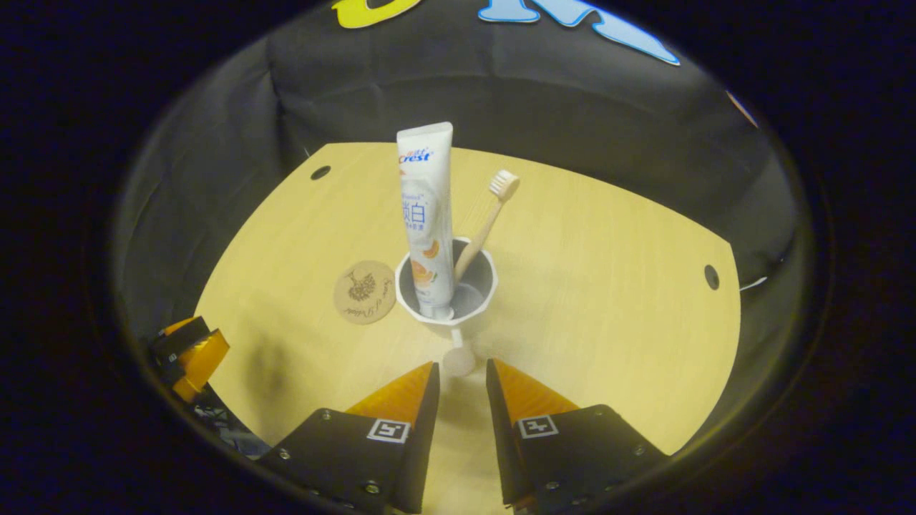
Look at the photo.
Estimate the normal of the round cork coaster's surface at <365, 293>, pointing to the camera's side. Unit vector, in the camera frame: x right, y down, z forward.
[-0.09, -0.49, -0.86]
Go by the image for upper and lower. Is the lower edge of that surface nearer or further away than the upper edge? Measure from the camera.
nearer
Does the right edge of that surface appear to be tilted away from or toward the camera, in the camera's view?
toward
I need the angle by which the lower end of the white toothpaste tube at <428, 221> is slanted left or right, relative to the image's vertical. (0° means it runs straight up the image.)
6 degrees right
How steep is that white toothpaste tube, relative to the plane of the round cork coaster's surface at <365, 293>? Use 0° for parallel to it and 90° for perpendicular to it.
52 degrees
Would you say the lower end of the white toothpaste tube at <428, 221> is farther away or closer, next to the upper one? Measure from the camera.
farther away
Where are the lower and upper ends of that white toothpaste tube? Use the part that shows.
<440, 320> and <420, 122>
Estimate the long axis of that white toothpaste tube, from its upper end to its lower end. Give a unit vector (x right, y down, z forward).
[0.05, 0.92, 0.38]
